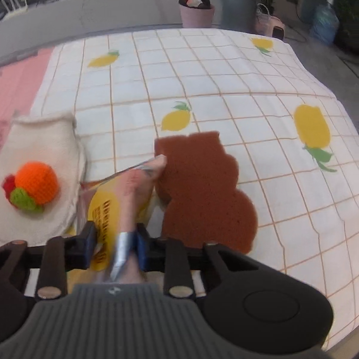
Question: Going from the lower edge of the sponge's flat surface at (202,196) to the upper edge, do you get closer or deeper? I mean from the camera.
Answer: deeper

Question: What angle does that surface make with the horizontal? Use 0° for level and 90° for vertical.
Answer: 1 degree

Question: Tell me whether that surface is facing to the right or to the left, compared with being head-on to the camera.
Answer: to the right

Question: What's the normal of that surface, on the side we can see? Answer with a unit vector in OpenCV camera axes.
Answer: (0.08, -0.50, -0.87)

